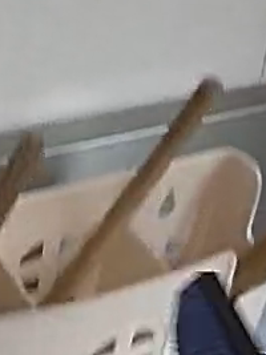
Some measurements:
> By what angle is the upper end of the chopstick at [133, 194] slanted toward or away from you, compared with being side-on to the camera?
20° toward me
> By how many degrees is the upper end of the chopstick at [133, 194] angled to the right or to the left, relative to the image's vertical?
36° to the right
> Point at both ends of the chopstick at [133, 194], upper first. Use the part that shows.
[215, 78] and [47, 307]
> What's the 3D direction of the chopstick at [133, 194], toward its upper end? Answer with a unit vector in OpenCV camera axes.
x=0.56, y=-0.77, z=-0.32
